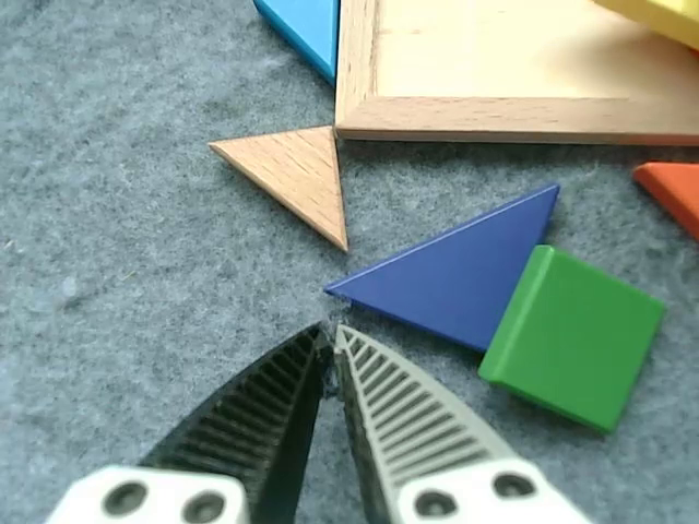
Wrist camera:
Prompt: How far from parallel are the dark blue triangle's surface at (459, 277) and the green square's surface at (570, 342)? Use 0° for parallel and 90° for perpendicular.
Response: 13 deg

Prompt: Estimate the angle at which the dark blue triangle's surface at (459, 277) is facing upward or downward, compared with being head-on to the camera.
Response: up by 3 deg

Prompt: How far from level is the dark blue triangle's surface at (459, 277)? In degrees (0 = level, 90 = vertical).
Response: 1 deg

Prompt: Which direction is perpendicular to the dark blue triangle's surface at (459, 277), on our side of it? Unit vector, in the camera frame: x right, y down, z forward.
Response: (-0.08, -0.08, -0.99)

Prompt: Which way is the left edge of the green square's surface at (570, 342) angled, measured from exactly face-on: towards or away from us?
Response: towards

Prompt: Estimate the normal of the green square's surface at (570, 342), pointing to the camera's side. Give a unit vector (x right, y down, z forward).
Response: (0.14, 0.01, -0.99)

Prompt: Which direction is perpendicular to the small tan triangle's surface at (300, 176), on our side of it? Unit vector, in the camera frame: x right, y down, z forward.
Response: (-0.03, -0.06, -1.00)

